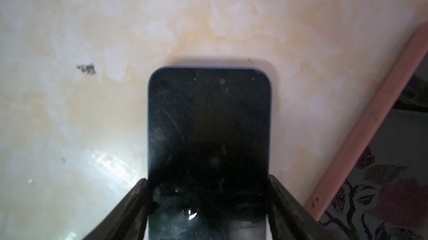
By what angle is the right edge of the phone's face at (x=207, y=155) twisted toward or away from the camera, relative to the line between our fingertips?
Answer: 2° toward
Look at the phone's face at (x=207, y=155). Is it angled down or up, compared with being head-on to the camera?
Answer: down
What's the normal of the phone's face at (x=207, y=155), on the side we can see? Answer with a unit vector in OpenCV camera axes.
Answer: (0.03, 0.16, -0.99)
